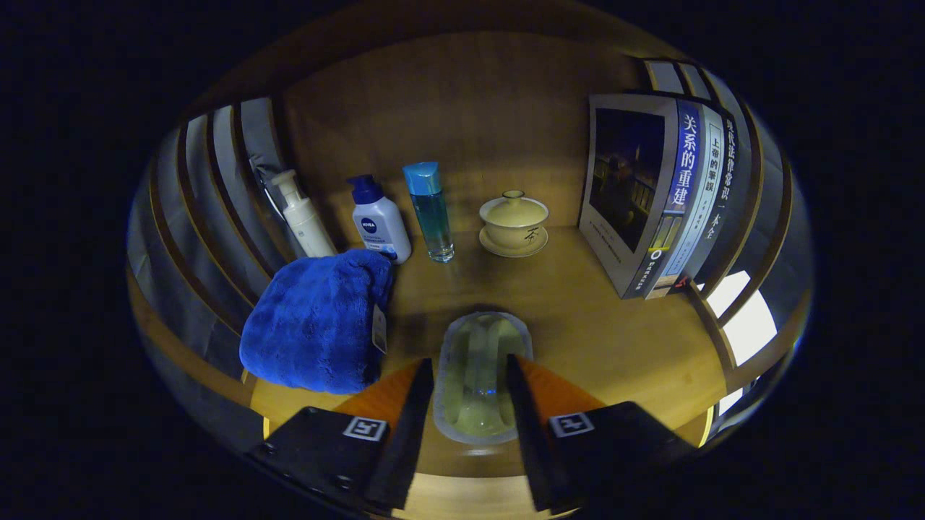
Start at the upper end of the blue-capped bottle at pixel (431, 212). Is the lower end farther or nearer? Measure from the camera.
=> farther
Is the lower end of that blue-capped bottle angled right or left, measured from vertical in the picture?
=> right
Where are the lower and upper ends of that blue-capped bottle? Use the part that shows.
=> (444, 263) and (419, 162)
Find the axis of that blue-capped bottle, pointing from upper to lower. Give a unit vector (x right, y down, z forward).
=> (0.10, 0.70, 0.70)
